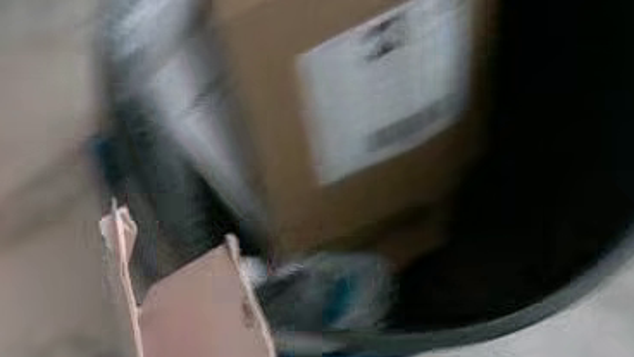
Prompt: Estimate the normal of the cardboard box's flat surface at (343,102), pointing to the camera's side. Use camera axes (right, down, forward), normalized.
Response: (0.44, 0.56, -0.70)

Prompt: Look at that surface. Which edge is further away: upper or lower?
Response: Lower

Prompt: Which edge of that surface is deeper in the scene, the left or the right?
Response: Right

